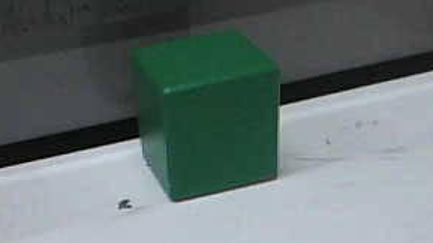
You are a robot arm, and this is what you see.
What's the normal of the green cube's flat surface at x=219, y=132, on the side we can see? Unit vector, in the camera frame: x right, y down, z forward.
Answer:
[0.31, 0.38, -0.87]
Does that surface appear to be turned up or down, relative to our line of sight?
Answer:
down
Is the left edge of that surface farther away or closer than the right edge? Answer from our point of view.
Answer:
closer
